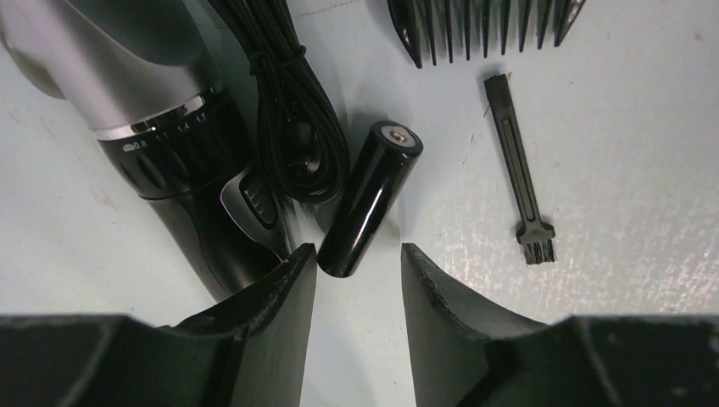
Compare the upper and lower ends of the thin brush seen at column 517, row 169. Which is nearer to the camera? the upper end
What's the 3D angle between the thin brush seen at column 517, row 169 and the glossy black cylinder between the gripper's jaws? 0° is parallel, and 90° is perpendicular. 46°
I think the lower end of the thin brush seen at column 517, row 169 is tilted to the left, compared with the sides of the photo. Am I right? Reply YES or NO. NO
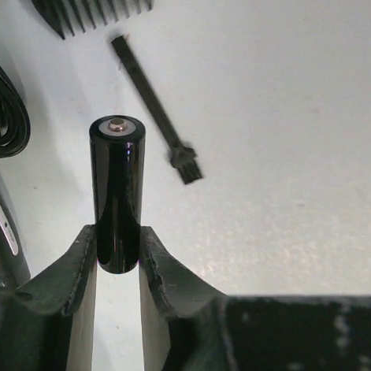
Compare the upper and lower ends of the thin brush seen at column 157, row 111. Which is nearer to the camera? the upper end
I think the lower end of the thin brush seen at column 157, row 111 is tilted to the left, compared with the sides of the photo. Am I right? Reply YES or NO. NO
